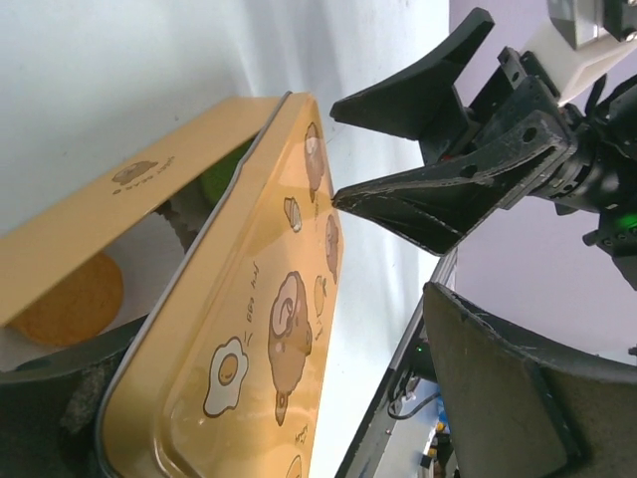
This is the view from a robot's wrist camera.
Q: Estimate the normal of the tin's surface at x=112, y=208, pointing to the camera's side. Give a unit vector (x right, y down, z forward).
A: x=-0.16, y=-0.78, z=-0.60
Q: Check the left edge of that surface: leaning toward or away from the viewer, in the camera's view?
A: Away
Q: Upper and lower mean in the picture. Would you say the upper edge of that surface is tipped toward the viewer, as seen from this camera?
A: No
